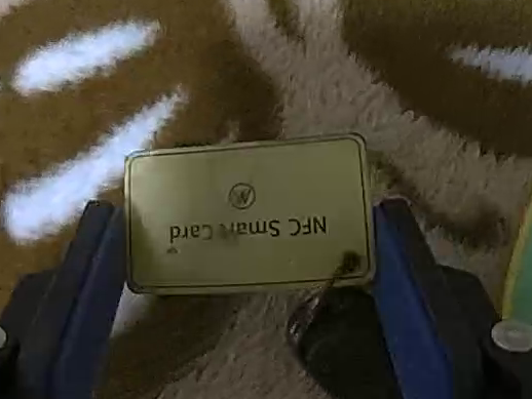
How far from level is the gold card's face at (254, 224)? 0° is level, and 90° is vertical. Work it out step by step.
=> Normal (right, down, forward): [-0.19, -0.07, -0.98]
Up: [-0.15, -0.17, -0.97]
Result: 7 degrees.
